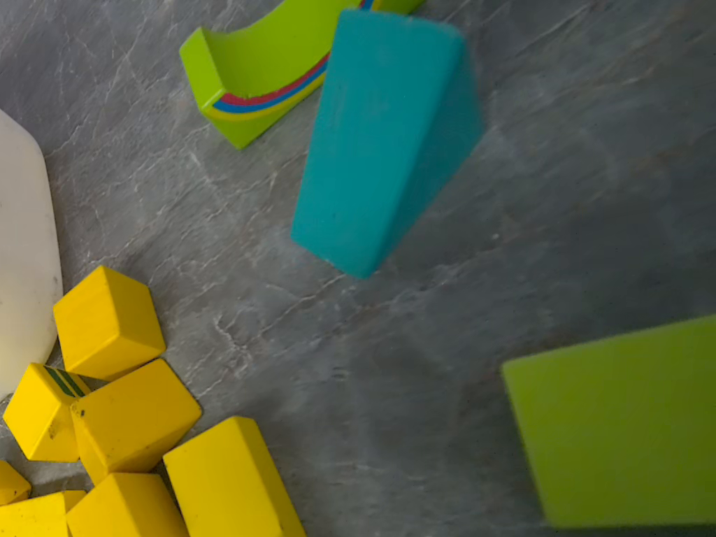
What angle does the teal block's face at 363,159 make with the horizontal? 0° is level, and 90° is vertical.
43°
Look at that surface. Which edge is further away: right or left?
The left edge
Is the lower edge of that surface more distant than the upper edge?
Yes
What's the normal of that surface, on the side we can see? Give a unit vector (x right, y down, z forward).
(-0.58, 0.35, -0.74)
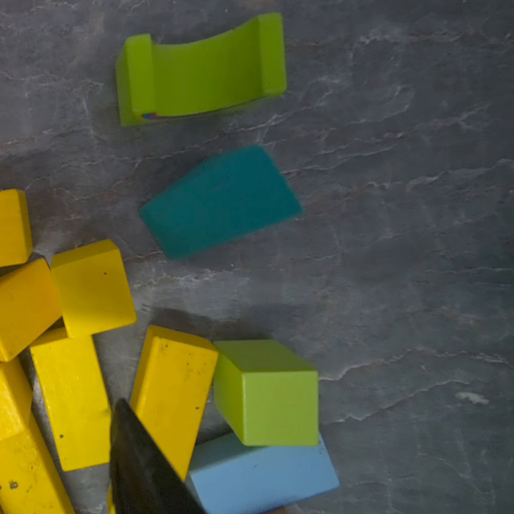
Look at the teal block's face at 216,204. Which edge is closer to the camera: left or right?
The right edge
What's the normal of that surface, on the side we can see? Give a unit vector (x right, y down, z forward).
(-0.17, 0.54, -0.83)
